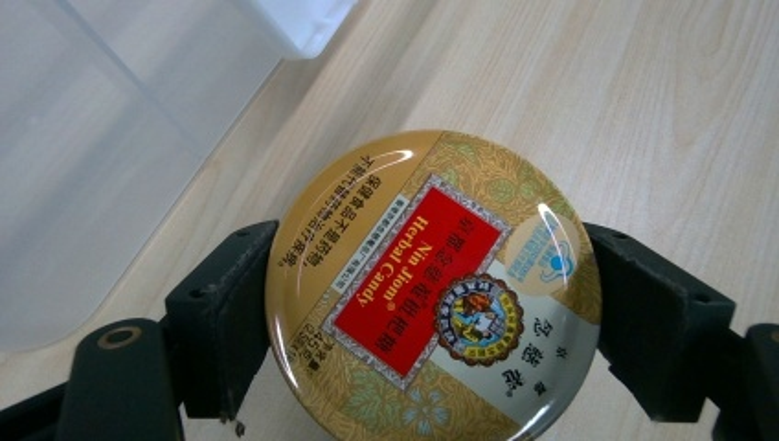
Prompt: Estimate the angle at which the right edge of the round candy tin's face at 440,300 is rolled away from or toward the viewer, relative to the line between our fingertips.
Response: 0 degrees.

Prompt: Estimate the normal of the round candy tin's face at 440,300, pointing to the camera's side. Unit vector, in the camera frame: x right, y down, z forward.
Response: (0.00, -0.20, -0.98)

